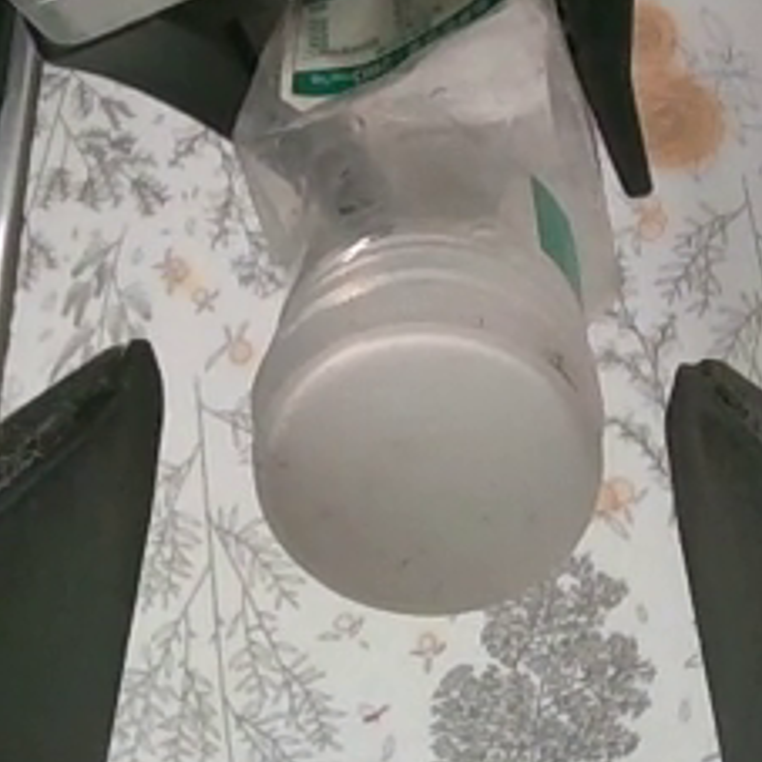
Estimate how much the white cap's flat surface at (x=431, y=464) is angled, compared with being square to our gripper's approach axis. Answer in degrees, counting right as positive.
3

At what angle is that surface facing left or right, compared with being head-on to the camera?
3 degrees right.

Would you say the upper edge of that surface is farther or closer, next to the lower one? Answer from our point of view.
Closer.

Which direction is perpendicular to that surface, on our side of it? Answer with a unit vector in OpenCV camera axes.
(0.01, 0.48, -0.88)

